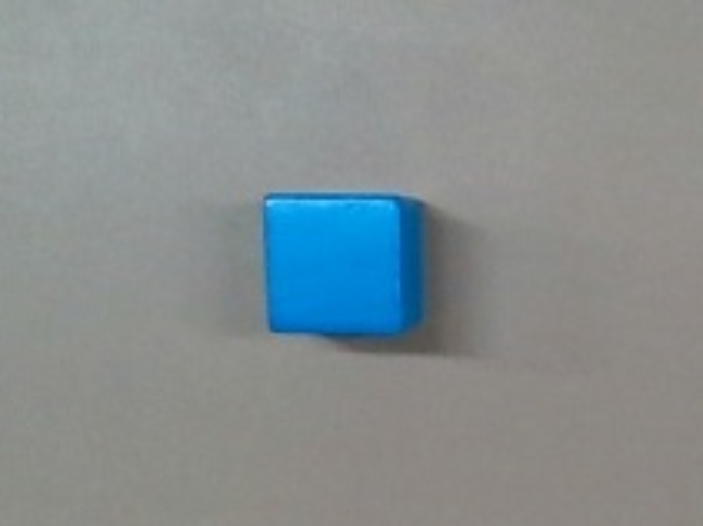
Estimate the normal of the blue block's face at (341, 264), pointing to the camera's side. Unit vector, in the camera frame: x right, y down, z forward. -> [-0.17, 0.04, -0.99]
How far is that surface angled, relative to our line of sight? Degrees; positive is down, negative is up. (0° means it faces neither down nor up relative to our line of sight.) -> 2
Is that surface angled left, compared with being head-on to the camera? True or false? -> True
